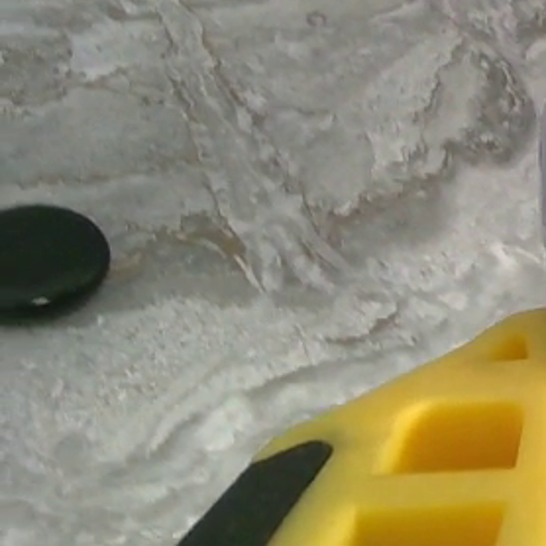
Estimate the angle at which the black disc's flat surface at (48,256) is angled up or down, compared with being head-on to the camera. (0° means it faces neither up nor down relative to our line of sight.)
31 degrees up

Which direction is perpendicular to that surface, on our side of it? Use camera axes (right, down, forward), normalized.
[0.26, -0.49, -0.83]

